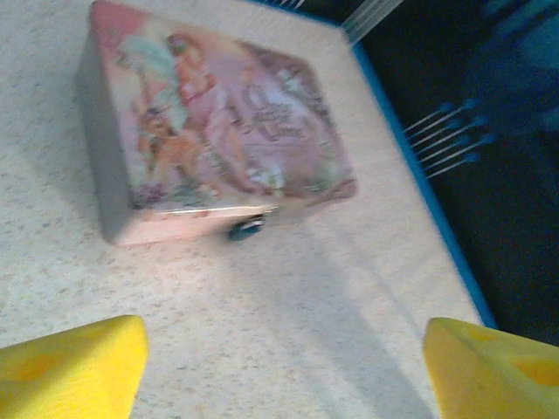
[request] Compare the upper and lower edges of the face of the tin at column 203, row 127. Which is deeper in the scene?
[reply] upper
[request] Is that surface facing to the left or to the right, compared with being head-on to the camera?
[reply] right
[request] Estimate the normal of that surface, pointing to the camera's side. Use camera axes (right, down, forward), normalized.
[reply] x=0.61, y=-0.35, z=-0.71
